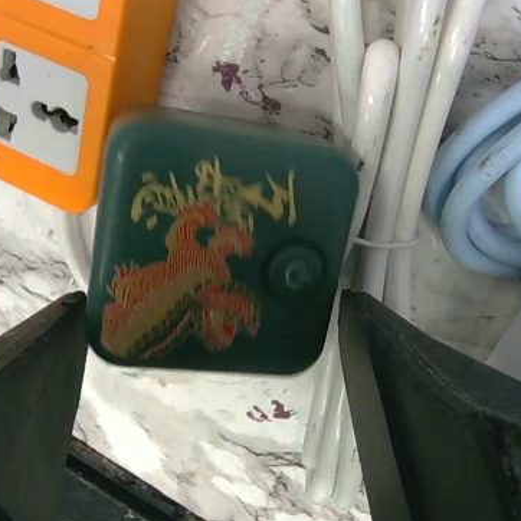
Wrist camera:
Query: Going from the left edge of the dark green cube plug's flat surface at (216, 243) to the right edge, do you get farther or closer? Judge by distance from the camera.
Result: farther
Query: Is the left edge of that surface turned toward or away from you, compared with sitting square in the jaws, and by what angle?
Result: 10° toward me
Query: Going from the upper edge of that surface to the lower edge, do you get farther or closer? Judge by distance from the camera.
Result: farther
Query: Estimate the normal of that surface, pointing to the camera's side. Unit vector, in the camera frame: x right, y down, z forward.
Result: (0.21, 0.34, -0.92)
